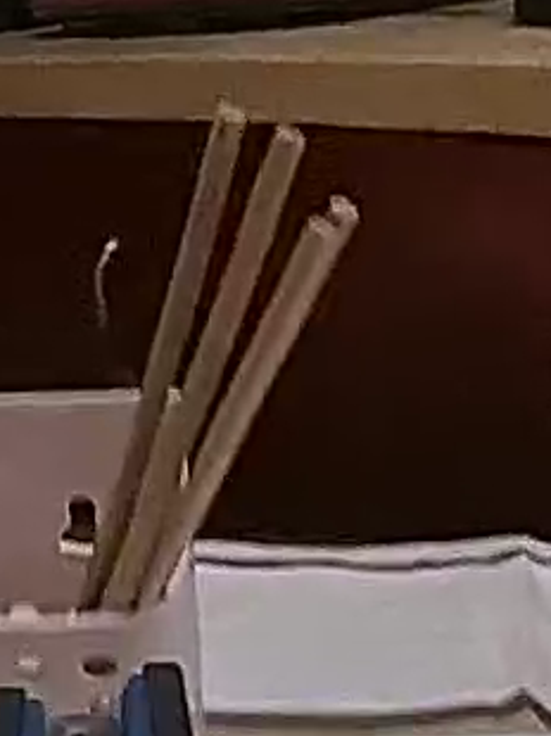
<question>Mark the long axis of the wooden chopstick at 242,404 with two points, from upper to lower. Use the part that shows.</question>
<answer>342,197 and 140,610</answer>
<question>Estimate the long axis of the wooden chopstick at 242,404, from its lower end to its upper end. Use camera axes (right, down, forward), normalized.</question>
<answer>(0.35, -0.71, -0.61)</answer>
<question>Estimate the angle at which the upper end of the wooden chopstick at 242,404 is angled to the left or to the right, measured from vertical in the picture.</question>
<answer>right by 26 degrees</answer>
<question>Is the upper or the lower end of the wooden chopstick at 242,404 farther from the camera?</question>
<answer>lower</answer>
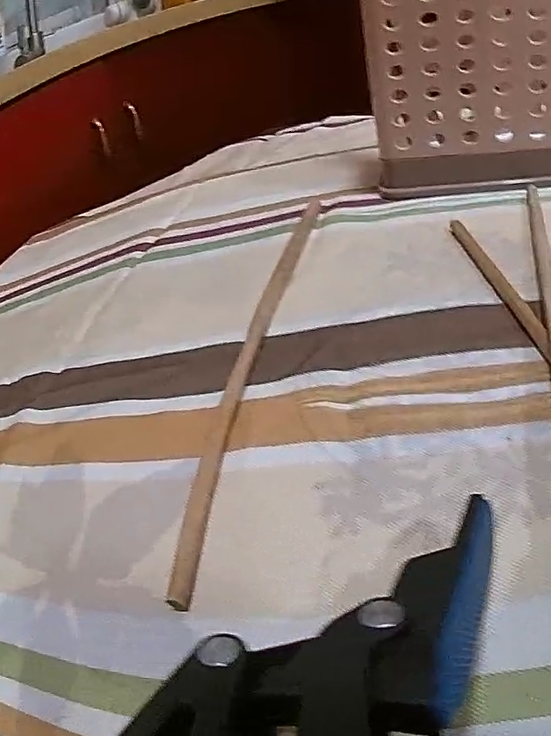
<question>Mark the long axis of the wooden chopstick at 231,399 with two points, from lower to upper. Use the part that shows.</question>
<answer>176,609 and 318,198</answer>
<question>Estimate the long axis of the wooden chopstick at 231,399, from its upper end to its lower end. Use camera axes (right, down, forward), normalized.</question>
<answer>(-0.22, 0.66, -0.71)</answer>
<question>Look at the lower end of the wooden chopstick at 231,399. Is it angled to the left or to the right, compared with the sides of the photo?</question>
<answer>left</answer>
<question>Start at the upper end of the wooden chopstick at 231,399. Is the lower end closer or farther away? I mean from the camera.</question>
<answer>closer</answer>
